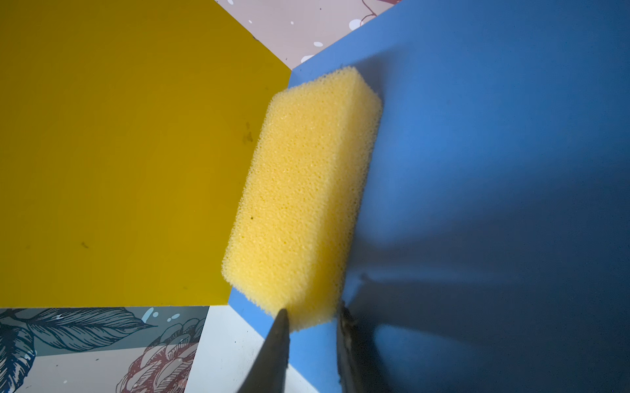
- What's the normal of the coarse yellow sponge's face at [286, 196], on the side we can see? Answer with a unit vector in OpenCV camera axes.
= x=-0.61, y=-0.25, z=-0.75
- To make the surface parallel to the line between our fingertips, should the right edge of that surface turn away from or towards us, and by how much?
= turn it 38 degrees away from us
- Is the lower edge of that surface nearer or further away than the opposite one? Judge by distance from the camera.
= nearer
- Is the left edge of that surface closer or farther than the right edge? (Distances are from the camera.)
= farther
